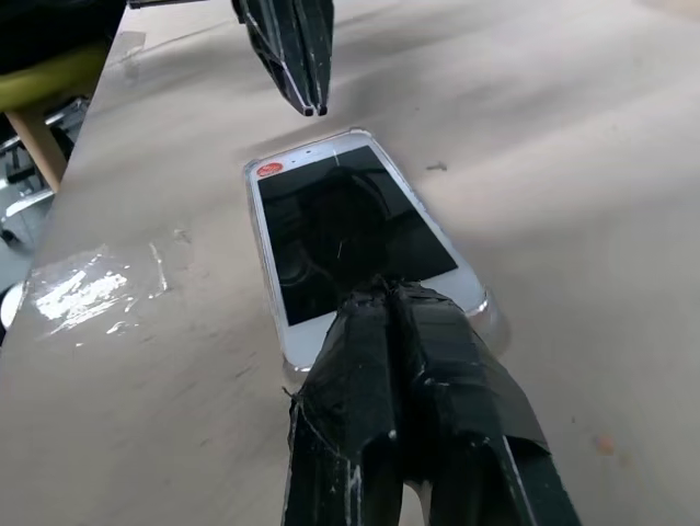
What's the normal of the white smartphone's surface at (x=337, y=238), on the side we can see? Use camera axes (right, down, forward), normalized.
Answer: (-0.17, -0.67, -0.72)
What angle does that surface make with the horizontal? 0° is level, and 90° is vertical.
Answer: 2 degrees
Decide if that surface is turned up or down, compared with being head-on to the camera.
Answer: up
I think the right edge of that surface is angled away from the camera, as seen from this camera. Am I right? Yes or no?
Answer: no
